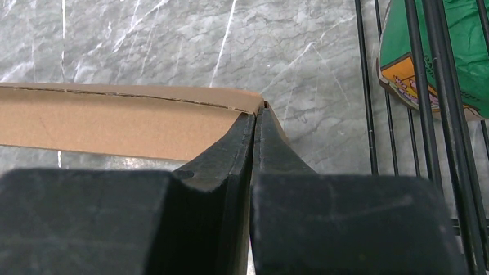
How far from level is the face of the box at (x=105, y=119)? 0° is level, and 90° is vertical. 20°
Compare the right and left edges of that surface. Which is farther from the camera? The left edge
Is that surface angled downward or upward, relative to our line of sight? Downward
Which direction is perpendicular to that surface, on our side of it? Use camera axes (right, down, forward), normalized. x=-0.19, y=0.25, z=-0.95
